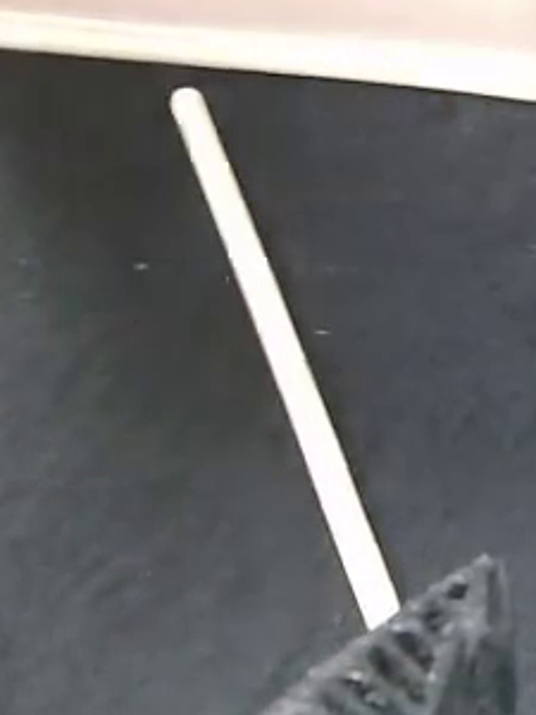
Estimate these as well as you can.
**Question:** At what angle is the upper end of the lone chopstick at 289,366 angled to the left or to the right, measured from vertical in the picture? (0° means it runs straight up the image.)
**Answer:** Left by 21 degrees

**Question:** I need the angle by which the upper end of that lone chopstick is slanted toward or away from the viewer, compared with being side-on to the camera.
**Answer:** Away by 25 degrees

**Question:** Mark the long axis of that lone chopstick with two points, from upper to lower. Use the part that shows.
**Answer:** 183,88 and 385,621

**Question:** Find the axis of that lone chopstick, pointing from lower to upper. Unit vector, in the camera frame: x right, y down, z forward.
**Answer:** [-0.30, -0.86, 0.41]

